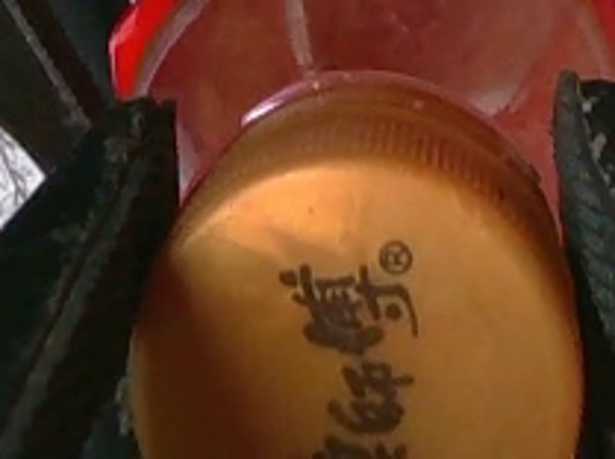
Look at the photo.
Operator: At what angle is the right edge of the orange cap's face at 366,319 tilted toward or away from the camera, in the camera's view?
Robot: 4 deg toward the camera
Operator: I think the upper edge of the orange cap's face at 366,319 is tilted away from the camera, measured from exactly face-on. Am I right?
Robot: no
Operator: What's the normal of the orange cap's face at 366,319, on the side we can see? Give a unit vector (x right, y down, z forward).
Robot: x=-0.10, y=0.42, z=-0.90
